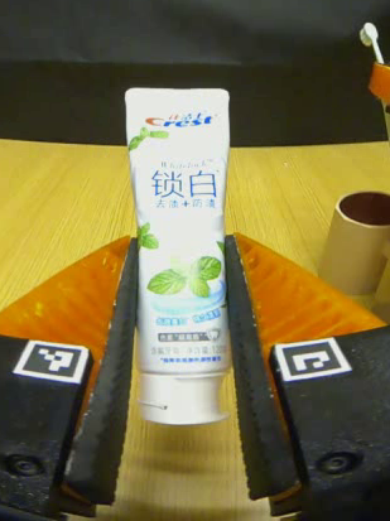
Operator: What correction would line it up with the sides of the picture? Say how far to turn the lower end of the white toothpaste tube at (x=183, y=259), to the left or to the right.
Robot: turn it left by 1°
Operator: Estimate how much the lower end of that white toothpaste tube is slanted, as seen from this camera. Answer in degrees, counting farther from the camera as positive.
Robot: 6
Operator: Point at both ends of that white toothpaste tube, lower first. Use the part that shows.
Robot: (x=188, y=424) and (x=179, y=88)
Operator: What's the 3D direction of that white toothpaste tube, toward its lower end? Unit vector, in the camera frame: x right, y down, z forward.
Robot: (0.02, 1.00, 0.09)
